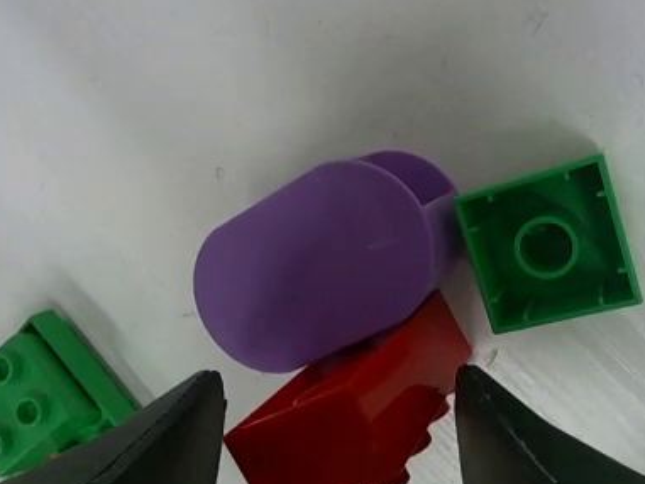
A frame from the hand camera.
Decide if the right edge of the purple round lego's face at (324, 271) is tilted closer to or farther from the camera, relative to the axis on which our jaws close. Closer.
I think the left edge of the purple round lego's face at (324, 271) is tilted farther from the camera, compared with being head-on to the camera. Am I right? Yes.
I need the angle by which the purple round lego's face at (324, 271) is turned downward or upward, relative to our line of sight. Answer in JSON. {"direction": "down", "degrees": 6}
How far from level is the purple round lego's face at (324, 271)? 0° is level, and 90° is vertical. 8°.
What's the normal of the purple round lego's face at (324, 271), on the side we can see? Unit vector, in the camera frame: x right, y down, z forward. (-0.43, 0.06, -0.90)
